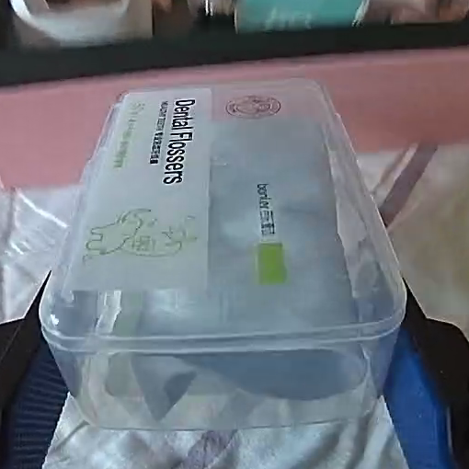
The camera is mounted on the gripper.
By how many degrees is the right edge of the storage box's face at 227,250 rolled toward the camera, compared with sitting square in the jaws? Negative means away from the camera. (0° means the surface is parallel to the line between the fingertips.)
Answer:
1
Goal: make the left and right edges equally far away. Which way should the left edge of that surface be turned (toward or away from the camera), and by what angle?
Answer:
0°
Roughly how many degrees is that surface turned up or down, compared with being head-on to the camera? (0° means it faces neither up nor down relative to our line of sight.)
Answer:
41° up
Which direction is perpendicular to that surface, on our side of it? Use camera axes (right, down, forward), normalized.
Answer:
(0.01, -0.68, -0.74)
